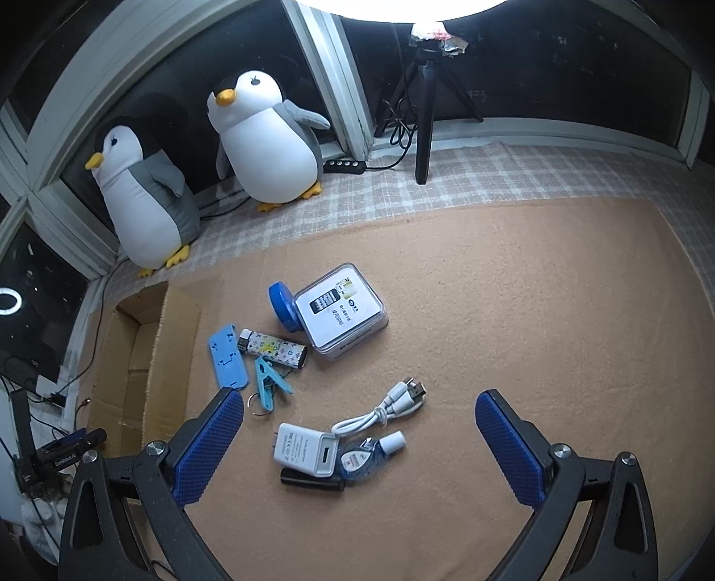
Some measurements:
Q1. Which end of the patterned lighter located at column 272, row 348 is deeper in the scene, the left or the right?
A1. left

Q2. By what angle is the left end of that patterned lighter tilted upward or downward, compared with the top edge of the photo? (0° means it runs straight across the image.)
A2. up by 18 degrees

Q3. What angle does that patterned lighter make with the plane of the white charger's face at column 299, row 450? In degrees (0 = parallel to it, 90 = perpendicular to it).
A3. 16 degrees

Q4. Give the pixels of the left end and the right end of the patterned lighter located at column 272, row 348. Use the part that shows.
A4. column 238, row 337 and column 305, row 359

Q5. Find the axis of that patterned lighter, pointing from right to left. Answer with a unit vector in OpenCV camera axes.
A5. [-0.91, -0.14, 0.39]

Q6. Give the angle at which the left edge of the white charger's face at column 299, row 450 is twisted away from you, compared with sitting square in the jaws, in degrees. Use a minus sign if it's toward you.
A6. 31

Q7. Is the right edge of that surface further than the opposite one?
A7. no

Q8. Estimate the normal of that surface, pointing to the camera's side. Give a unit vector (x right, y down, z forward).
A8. [-0.52, -0.50, -0.69]

